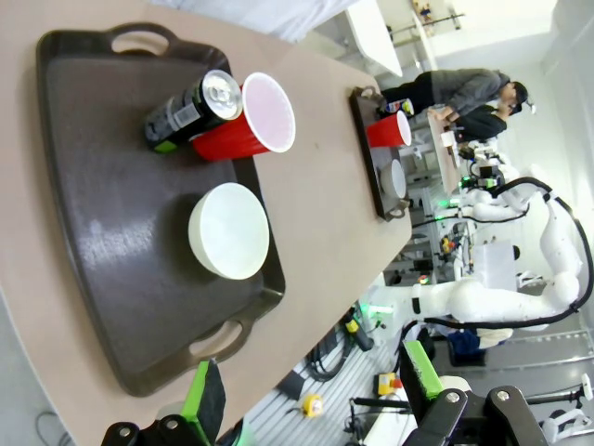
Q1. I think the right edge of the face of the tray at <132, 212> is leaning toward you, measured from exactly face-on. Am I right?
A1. no

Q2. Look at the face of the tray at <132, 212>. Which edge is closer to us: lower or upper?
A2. lower

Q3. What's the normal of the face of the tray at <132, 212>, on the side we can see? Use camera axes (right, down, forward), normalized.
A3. (0.82, -0.13, -0.56)

